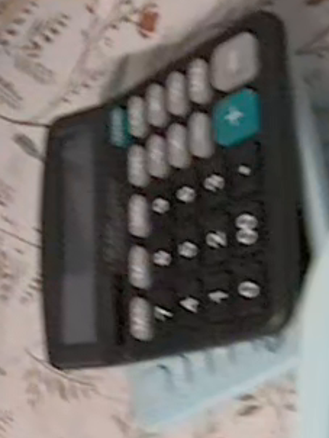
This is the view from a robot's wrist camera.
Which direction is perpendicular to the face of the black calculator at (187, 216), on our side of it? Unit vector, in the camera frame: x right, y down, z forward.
x=-0.78, y=-0.16, z=-0.61
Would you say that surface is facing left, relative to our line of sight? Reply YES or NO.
YES
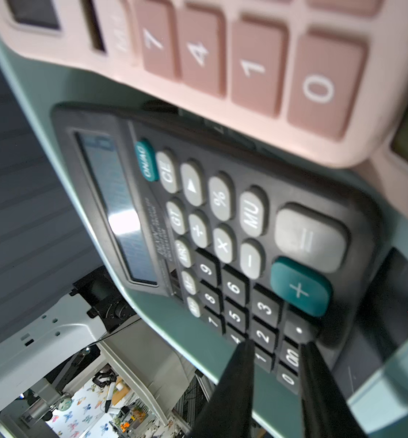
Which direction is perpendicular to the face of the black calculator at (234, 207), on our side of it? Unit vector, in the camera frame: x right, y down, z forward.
x=-0.68, y=0.44, z=-0.58
